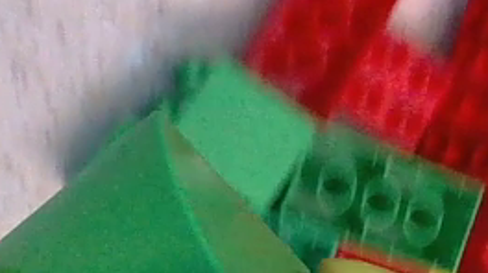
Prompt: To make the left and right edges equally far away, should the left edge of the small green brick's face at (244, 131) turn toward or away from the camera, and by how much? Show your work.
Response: Normal (right, down, forward): x=0.25, y=0.11, z=-0.96
Result: Turn it 15° away from the camera.

